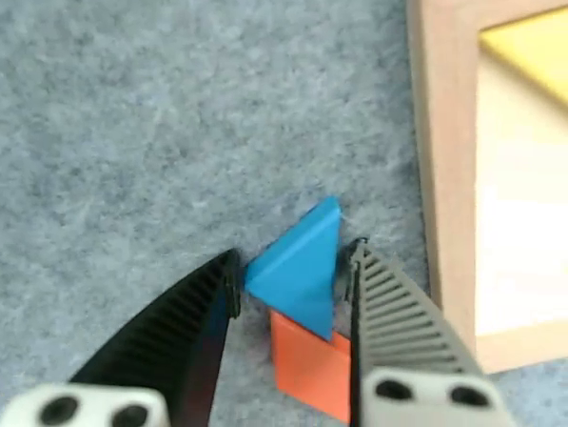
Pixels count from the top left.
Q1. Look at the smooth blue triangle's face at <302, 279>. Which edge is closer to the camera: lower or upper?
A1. Upper

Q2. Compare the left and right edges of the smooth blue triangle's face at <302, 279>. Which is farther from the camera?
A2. Right

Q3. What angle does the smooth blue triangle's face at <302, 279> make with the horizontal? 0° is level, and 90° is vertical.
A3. 2 degrees

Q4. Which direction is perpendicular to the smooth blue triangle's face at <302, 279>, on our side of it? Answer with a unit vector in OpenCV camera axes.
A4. (0.10, 0.54, -0.83)

